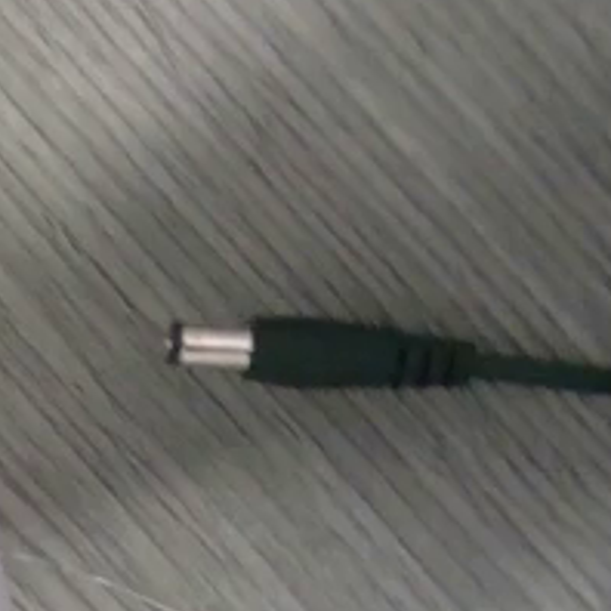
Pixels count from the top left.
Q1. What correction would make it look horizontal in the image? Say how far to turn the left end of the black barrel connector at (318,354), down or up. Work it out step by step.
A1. Ends: left (169,345); right (478,364)
Result: turn it 4 degrees down

